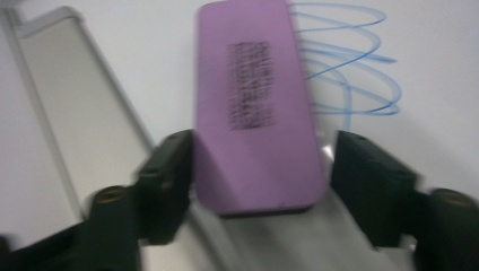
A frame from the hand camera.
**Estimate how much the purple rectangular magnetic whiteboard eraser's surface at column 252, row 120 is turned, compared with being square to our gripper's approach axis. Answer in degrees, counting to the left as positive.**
4

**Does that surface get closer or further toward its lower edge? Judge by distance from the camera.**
closer

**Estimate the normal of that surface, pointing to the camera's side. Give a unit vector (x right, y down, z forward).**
[-0.04, -0.40, -0.91]

